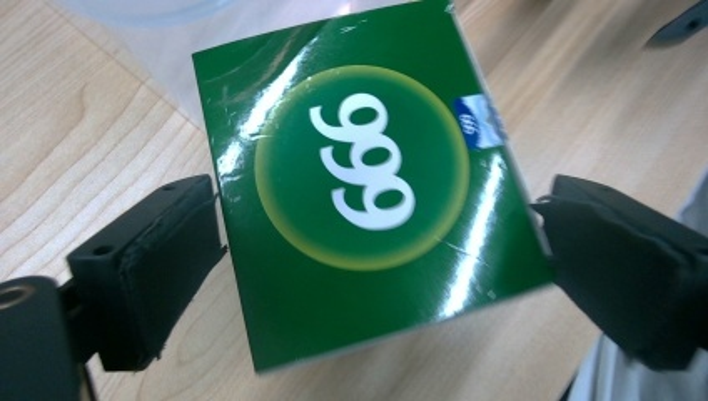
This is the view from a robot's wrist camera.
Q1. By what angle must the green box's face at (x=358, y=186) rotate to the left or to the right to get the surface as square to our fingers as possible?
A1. 0°.

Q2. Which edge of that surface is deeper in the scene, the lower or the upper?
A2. Upper.

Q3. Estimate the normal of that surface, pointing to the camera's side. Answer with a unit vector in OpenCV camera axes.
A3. [-0.01, -0.22, -0.97]

